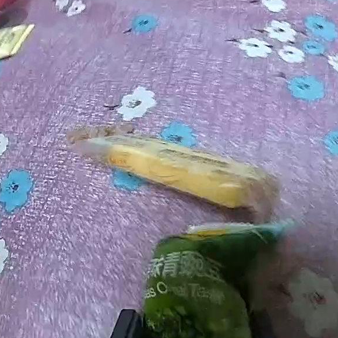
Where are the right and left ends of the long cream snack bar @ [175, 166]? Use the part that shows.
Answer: [276, 198] and [74, 136]
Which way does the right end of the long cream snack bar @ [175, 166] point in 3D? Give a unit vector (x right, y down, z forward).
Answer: [0.86, 0.27, -0.44]
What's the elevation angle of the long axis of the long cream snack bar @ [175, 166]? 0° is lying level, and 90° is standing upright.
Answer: 3 degrees
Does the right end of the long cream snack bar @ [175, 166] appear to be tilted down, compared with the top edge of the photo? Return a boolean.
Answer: true
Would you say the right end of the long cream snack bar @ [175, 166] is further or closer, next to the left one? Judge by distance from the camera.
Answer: closer
